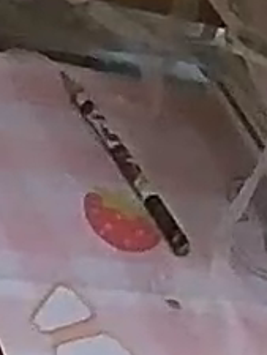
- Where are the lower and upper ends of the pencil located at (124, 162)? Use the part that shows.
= (186, 255) and (59, 71)
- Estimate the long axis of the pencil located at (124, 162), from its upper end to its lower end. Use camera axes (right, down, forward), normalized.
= x=0.47, y=0.62, z=-0.63
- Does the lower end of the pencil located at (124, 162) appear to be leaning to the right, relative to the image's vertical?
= Yes.
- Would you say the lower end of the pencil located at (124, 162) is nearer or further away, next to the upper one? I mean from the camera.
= Nearer.
